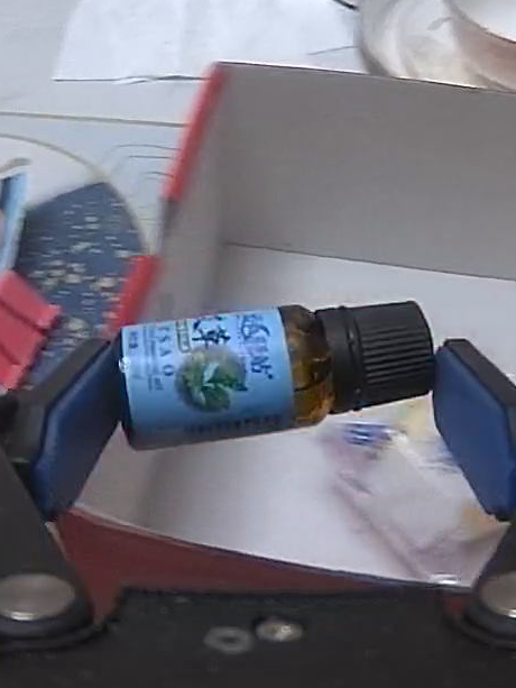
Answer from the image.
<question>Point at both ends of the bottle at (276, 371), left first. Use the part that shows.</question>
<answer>(118, 396) and (433, 342)</answer>
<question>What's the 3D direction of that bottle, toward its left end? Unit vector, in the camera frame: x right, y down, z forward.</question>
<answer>[-0.98, 0.16, -0.13]</answer>
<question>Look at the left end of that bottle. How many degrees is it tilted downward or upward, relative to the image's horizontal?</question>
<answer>Down by 10 degrees.</answer>
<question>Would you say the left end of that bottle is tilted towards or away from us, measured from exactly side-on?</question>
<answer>Towards.</answer>
